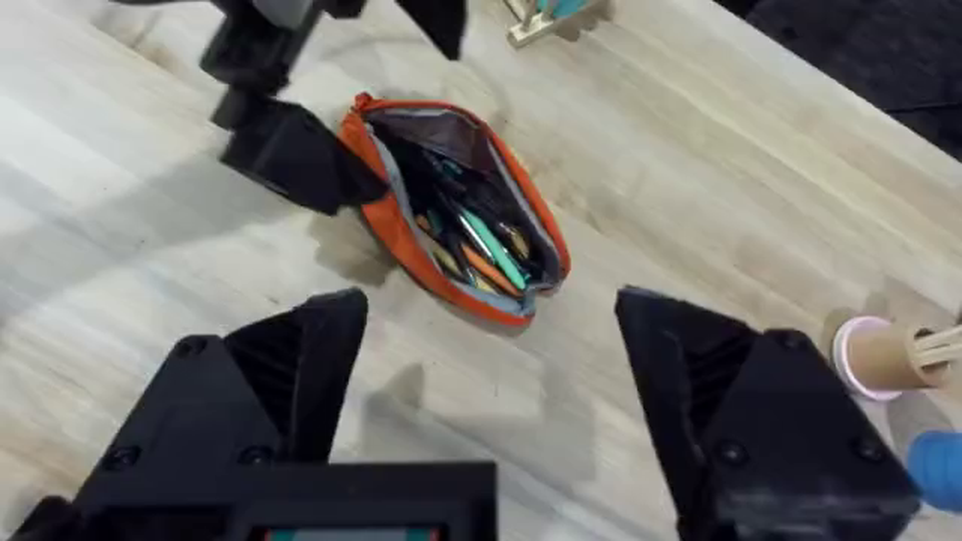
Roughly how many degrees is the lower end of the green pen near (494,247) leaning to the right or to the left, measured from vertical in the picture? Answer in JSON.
{"direction": "right", "degrees": 37}
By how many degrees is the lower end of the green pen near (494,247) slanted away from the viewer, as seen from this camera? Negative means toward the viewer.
-3
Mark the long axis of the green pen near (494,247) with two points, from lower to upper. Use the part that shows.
(525,288) and (463,206)
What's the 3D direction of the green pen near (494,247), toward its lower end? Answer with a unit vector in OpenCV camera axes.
x=0.60, y=0.80, z=-0.03
